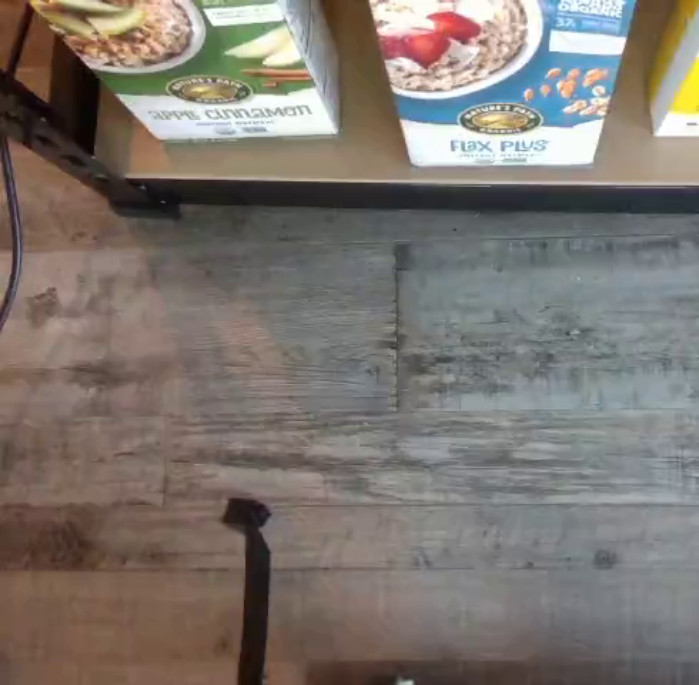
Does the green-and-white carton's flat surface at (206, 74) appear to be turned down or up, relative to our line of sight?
down

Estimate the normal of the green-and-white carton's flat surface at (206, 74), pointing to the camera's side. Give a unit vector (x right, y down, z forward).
(0.01, 0.99, -0.17)

